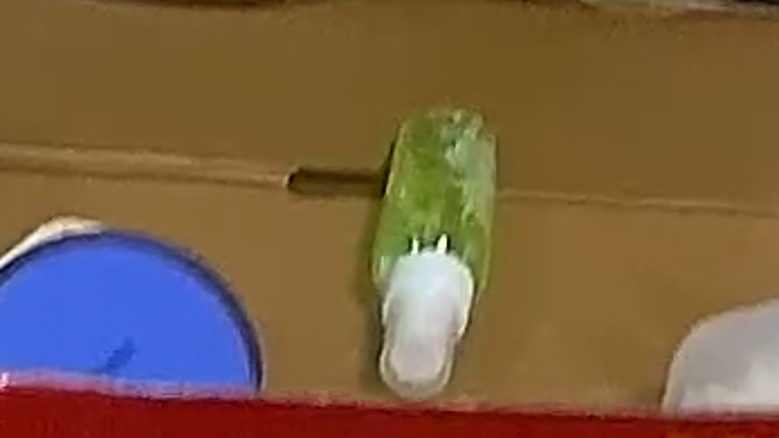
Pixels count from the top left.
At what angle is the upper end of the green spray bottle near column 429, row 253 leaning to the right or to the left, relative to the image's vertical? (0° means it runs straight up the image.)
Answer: right by 6°
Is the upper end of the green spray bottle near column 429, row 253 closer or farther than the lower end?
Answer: farther
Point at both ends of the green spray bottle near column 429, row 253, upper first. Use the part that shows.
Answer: column 443, row 106 and column 412, row 399
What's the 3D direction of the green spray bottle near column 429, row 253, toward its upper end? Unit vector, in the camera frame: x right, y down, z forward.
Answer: x=0.08, y=-0.56, z=0.83
